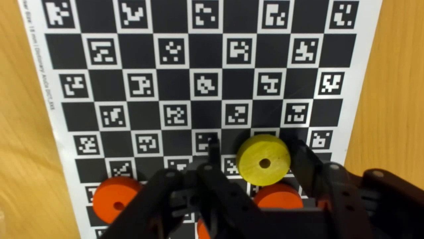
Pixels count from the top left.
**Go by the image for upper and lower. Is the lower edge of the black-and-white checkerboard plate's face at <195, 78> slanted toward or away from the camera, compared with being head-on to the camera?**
away

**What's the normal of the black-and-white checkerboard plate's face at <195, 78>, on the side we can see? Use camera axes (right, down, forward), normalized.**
(0.05, 0.36, -0.93)

